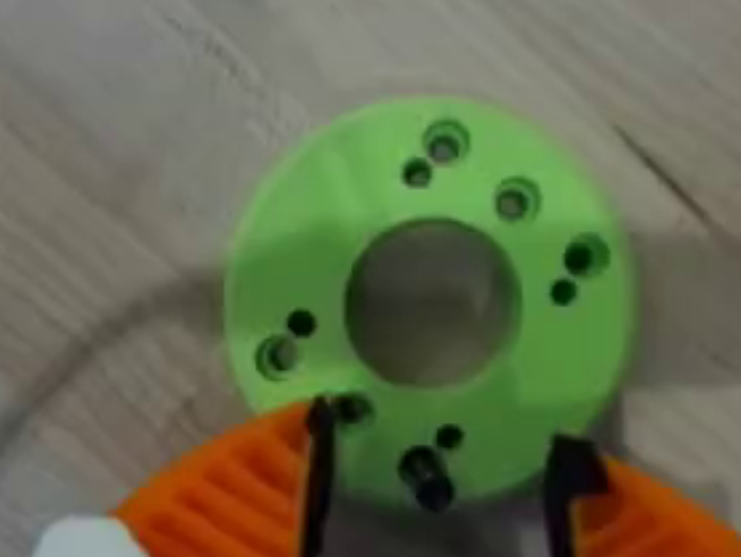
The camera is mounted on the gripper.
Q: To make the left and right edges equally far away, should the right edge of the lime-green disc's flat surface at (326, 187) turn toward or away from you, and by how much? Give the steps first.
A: Normal (right, down, forward): x=0.01, y=-0.04, z=-1.00
Result: turn it away from me by 2°
